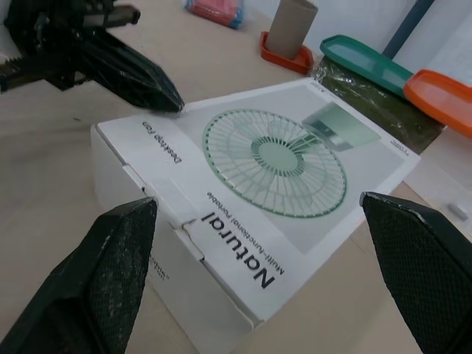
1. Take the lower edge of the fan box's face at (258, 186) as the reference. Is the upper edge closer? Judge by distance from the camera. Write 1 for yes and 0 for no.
0
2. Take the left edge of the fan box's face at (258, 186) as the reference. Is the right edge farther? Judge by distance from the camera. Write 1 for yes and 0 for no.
1
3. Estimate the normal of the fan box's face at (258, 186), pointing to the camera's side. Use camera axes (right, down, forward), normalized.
x=0.31, y=-0.67, z=-0.67
